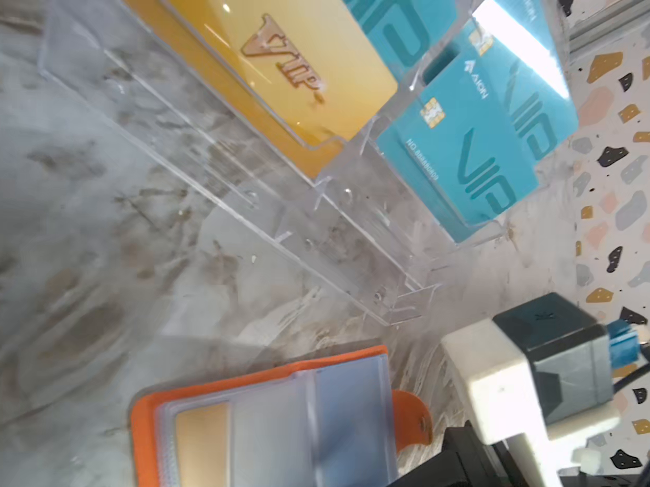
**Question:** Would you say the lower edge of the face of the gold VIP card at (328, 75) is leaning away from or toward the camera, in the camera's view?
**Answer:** Away

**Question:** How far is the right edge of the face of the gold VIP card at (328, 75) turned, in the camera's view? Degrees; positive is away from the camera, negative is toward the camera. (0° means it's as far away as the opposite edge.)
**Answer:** 21

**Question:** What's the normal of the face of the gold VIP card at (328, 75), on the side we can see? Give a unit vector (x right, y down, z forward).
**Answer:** (0.31, 0.73, -0.61)

